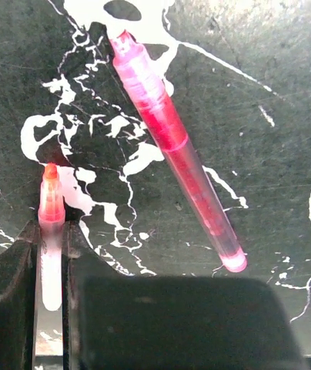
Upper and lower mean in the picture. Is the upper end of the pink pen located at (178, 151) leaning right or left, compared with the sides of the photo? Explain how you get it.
Ends: upper (117, 35); lower (240, 271)
Result: Left
